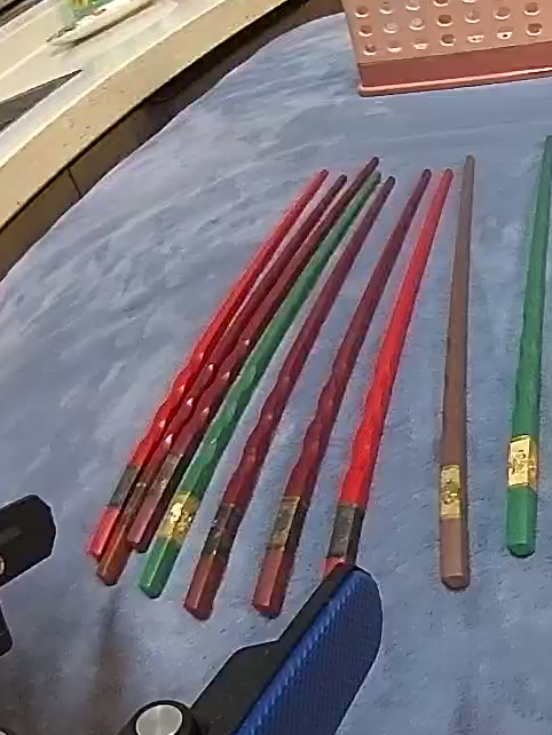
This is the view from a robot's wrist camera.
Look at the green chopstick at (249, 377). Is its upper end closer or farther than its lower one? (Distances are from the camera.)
Farther.
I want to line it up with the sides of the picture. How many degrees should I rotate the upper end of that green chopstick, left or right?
Turn it left by 29°.
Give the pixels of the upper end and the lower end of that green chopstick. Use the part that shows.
(378, 172) and (146, 594)
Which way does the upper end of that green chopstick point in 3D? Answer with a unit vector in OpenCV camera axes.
[0.41, -0.71, 0.56]
